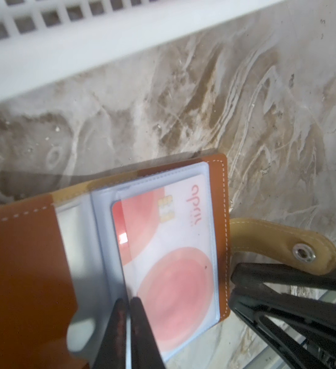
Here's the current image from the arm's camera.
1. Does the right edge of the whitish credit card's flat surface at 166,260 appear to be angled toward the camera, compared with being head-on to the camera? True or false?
false
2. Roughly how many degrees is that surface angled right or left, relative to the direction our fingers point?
right by 27°
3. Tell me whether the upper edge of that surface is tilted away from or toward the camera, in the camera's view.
toward
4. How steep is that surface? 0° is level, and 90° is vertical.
1°
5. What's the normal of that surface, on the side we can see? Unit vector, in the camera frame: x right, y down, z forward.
[0.60, 0.08, -0.80]
